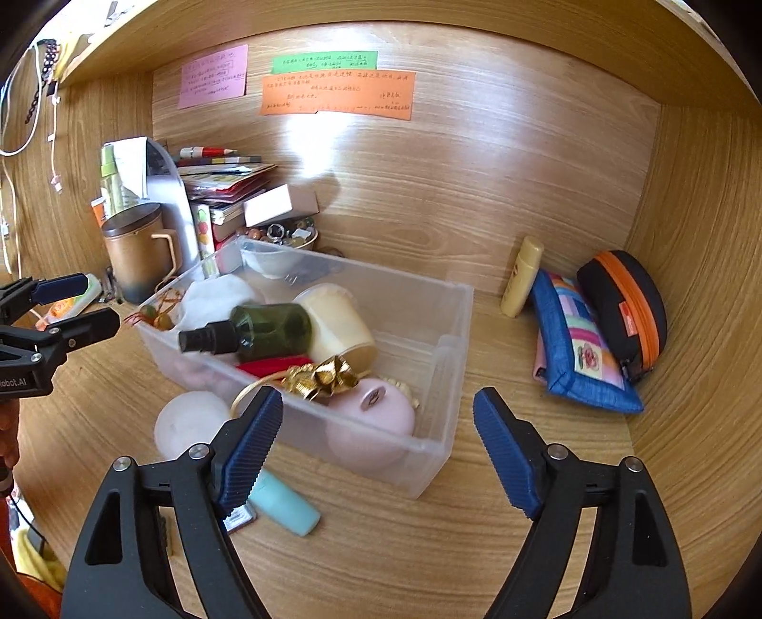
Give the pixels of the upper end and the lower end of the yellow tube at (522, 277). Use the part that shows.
(535, 238) and (507, 316)
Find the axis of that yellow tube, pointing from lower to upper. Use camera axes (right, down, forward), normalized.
x=0.08, y=-0.80, z=-0.60
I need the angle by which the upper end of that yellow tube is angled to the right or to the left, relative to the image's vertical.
Right by 20°.
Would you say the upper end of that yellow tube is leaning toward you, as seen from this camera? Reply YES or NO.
YES
